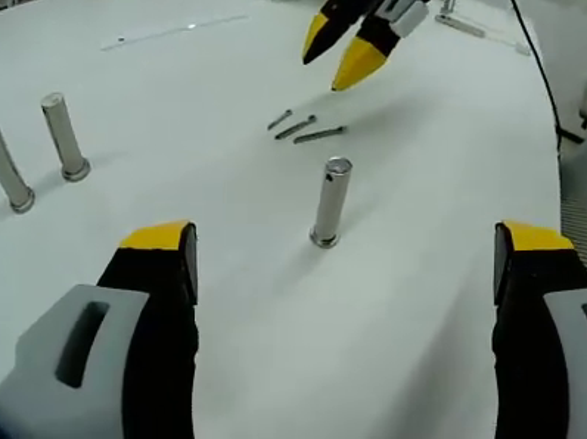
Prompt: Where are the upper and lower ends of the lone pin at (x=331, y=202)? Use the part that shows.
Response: (x=342, y=157) and (x=320, y=247)

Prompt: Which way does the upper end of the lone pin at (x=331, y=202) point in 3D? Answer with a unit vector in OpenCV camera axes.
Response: x=0.08, y=-0.62, z=-0.78

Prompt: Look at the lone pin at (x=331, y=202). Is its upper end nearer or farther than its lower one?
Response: nearer

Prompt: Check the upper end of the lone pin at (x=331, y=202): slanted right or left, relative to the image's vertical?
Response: right

